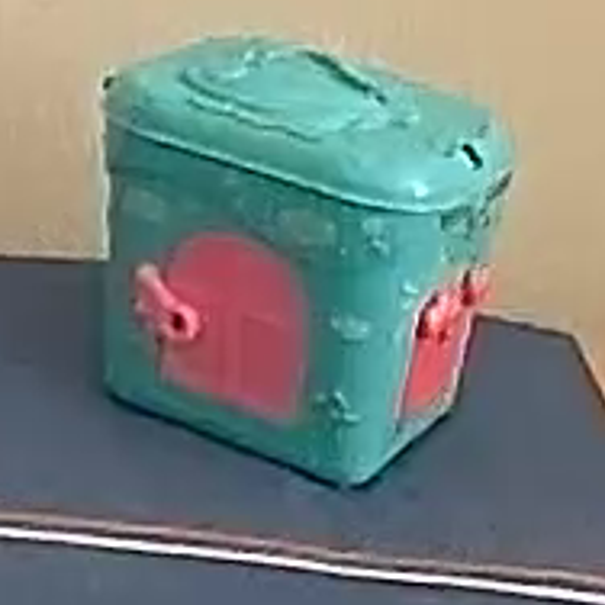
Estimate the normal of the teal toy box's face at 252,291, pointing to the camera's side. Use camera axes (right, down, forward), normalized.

(-0.40, 0.35, -0.85)

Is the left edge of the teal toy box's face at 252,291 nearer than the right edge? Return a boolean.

False

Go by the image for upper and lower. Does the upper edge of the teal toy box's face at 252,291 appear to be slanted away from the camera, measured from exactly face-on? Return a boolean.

False

